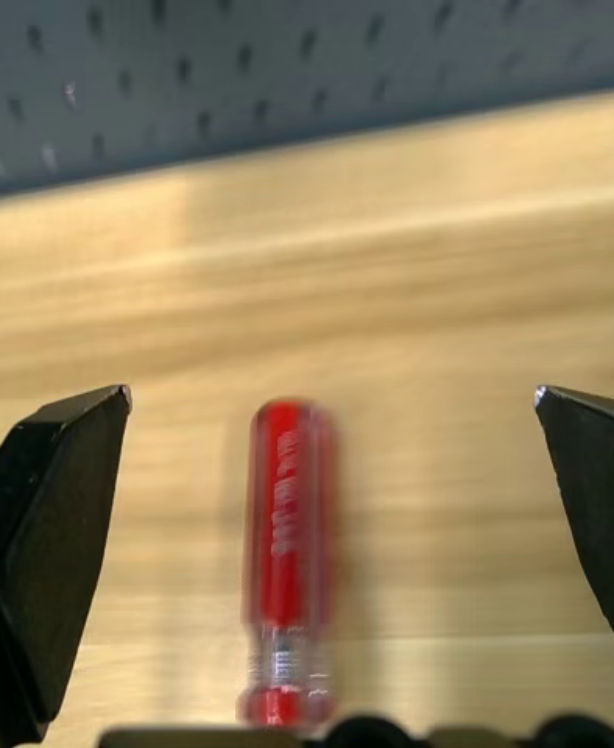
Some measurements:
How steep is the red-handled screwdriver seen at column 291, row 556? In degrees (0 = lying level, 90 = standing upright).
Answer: 2 degrees.
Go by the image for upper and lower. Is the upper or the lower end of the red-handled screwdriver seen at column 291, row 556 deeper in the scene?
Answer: Upper.
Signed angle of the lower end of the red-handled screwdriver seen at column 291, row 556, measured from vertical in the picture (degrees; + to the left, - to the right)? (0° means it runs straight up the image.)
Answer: 2
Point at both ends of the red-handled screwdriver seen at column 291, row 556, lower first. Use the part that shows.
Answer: column 285, row 734 and column 296, row 399
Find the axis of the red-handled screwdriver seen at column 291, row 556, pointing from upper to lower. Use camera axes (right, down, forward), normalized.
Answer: [-0.02, 0.87, -0.50]
